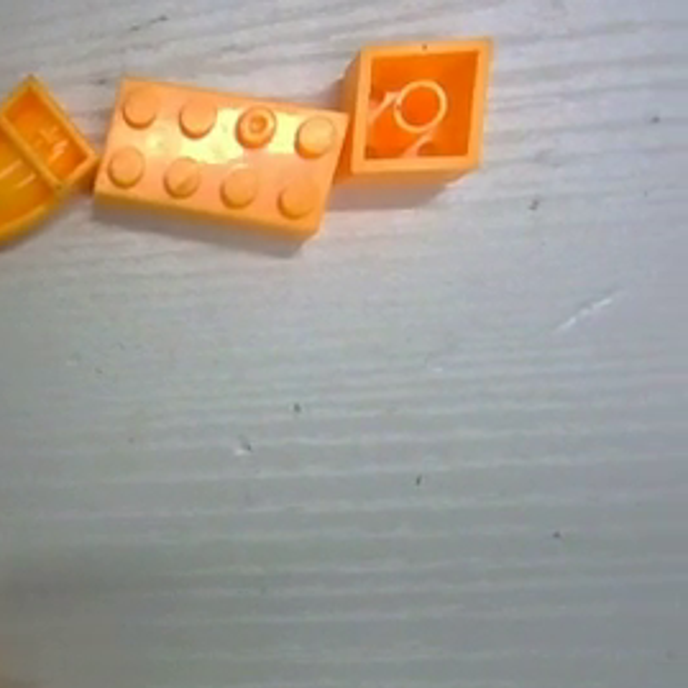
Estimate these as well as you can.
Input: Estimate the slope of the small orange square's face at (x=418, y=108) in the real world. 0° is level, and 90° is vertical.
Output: 9°
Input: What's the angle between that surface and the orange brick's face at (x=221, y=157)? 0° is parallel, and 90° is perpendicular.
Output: 8°
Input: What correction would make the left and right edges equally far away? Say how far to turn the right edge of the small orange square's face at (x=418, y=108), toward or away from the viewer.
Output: Turn it 6° toward the viewer
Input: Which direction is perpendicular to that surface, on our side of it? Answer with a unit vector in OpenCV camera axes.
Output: [0.07, -0.07, -1.00]
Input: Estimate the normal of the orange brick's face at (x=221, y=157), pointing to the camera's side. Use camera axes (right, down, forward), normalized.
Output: [0.20, -0.05, -0.98]
